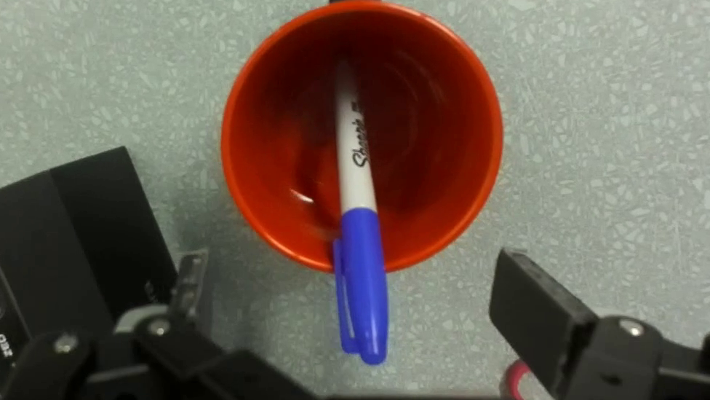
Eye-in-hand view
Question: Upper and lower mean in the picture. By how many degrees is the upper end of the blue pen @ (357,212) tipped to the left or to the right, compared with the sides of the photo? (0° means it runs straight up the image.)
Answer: 4° to the left.

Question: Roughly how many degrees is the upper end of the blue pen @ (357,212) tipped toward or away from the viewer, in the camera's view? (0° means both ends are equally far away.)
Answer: 37° away from the viewer.

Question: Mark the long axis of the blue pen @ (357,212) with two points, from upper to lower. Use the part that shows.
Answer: (346,61) and (367,364)

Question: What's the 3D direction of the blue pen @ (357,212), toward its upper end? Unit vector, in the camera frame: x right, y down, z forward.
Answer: (-0.06, -0.81, 0.58)

